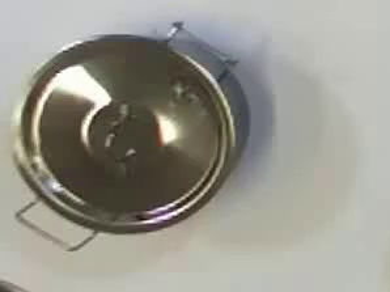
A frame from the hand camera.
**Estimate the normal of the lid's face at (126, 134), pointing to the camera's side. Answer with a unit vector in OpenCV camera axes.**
[-0.41, 0.27, -0.87]

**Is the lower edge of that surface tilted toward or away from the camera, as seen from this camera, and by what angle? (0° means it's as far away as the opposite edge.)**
away from the camera by 17 degrees

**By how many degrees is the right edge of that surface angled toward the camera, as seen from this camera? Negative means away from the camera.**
28

